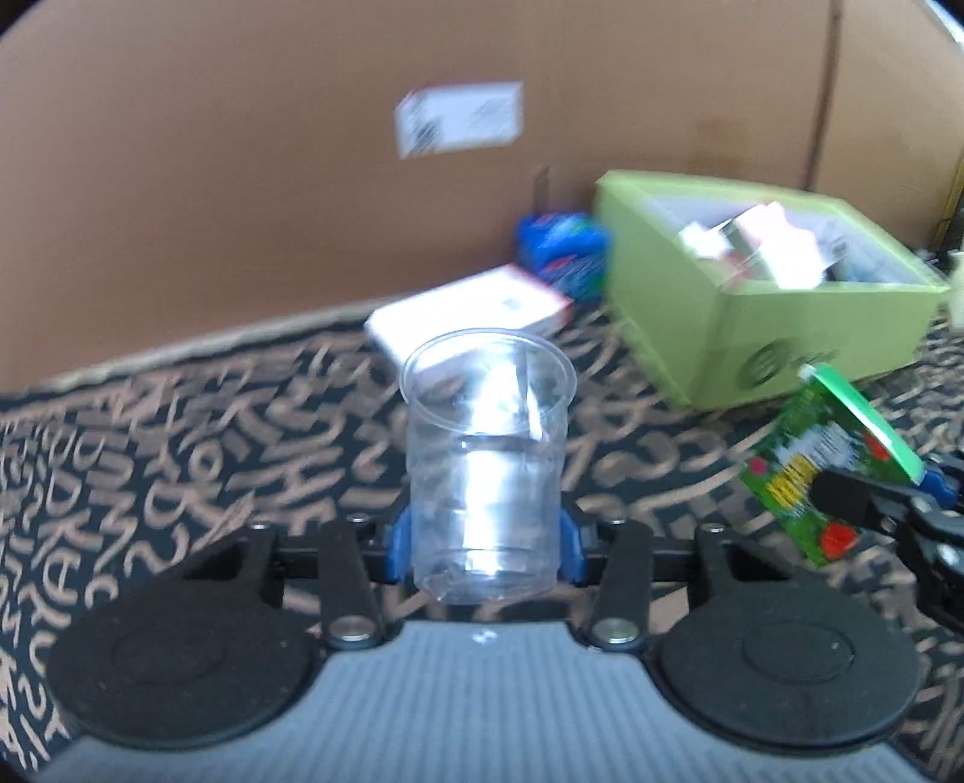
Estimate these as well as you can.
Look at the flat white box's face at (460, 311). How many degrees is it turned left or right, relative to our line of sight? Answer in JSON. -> {"direction": "left", "degrees": 2}
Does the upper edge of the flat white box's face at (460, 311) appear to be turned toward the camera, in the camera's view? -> no
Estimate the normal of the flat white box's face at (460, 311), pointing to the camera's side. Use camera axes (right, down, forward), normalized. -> (0.01, -0.70, -0.71)
